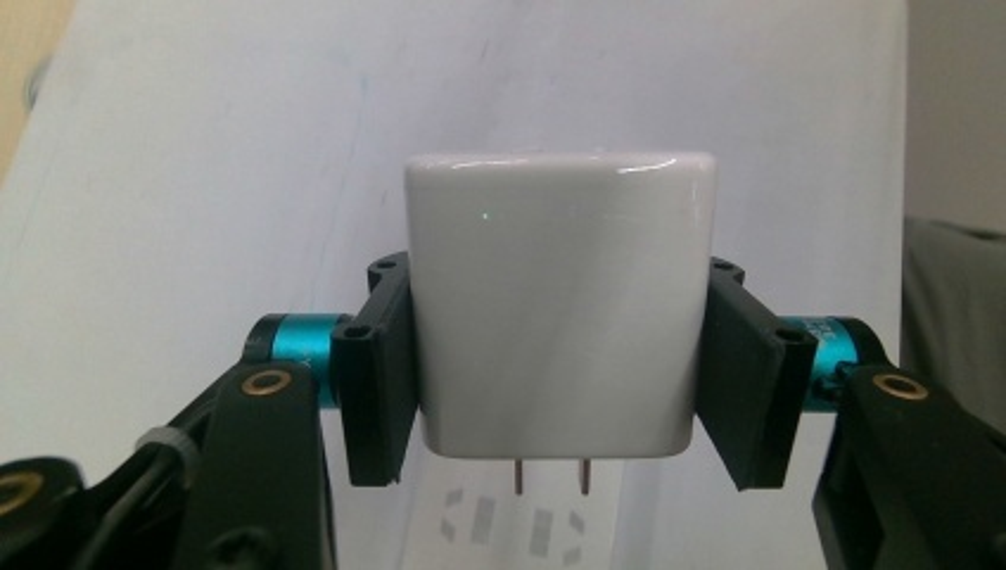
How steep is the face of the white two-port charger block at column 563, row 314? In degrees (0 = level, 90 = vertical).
29°.
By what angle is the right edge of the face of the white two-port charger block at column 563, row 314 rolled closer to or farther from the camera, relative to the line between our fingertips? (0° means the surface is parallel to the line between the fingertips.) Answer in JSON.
{"direction": "closer", "degrees": 2}
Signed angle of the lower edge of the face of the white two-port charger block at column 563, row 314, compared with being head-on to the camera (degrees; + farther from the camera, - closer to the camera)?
19
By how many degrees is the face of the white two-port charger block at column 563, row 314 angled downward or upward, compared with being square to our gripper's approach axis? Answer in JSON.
{"direction": "up", "degrees": 1}
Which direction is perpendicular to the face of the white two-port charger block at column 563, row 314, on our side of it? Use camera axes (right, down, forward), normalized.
[-0.03, 0.28, -0.96]
